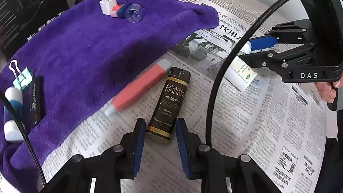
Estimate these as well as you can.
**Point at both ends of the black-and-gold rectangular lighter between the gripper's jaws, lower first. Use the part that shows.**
(156,136) and (182,69)

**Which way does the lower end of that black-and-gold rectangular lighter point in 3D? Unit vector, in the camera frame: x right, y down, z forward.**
x=-0.32, y=0.85, z=-0.41

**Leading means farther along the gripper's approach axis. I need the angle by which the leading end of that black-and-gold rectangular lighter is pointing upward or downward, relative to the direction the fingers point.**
47 degrees up.

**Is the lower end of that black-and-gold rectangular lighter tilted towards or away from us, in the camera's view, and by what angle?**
23 degrees towards.

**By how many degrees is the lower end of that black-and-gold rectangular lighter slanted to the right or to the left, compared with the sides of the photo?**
21 degrees left.

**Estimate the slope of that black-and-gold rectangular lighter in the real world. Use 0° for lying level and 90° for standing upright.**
2 degrees.

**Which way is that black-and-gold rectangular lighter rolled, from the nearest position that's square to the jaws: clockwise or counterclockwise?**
CW.

